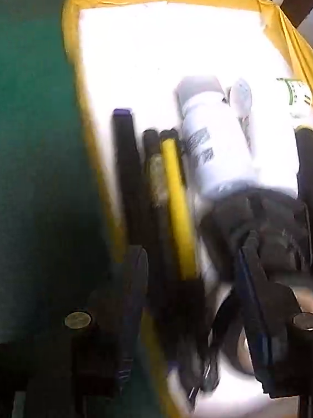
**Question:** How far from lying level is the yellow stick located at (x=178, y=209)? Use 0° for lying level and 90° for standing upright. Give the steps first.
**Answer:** Ends: lower (x=190, y=279); upper (x=167, y=138)
Axis, upper to lower (right, down, forward): [0.12, 0.93, -0.35]
Up: [0.29, -0.35, -0.89]
Result: 1°.

